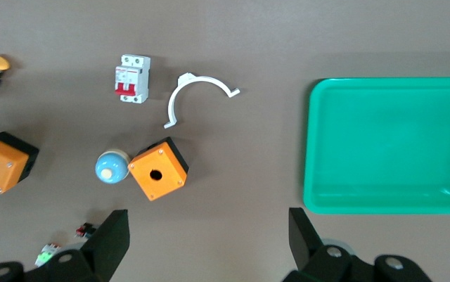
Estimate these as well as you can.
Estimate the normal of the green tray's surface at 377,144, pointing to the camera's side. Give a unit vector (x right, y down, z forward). [-0.03, 0.35, -0.94]
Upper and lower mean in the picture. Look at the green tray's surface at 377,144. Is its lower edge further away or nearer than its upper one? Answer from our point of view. Further away.
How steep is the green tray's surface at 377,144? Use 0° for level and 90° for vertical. 0 deg.
